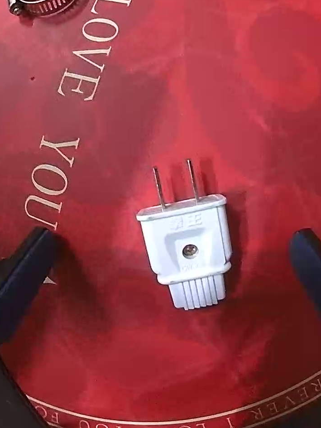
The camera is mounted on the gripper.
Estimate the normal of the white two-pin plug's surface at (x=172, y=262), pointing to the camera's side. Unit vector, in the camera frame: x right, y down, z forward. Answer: [-0.03, 0.21, -0.98]
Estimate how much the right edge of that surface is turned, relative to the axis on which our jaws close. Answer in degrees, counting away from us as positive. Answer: 1
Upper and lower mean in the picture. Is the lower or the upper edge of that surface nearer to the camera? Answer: Upper
